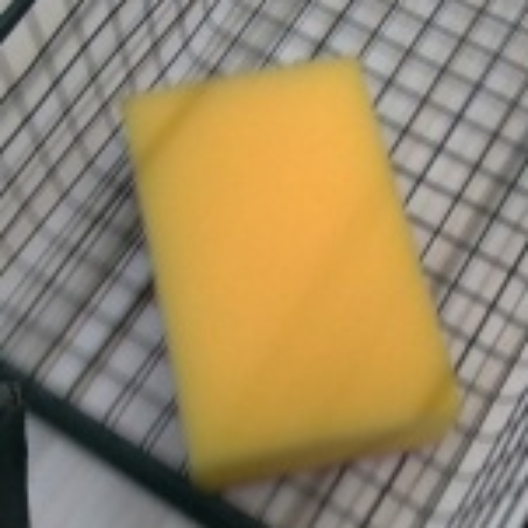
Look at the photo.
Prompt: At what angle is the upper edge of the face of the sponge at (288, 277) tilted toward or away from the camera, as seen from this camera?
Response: 23° away

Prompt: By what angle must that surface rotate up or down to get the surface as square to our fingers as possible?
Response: turn it 34° down

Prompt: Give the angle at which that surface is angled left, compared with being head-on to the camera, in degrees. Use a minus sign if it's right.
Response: -3

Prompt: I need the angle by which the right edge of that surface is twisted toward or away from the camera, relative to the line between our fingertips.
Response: 1° toward

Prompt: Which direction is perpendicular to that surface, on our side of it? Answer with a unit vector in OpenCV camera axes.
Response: x=0.02, y=-0.40, z=-0.91

